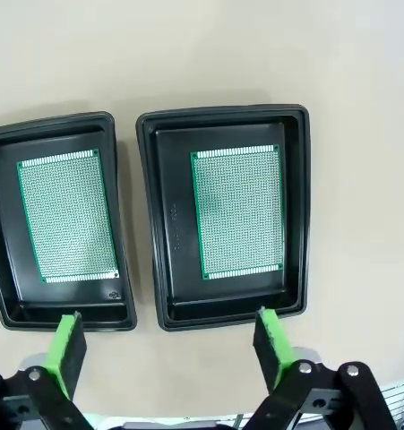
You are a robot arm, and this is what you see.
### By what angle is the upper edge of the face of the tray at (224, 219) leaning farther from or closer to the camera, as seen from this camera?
closer by 16 deg

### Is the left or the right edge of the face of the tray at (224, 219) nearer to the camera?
left

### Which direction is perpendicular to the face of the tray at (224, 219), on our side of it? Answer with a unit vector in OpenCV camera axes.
x=0.10, y=0.25, z=-0.96

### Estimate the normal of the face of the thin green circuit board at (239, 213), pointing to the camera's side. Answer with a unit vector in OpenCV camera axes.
x=0.11, y=0.26, z=-0.96

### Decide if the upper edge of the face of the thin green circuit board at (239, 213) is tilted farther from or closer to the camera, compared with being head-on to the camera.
closer

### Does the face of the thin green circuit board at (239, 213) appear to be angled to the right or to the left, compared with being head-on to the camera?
right

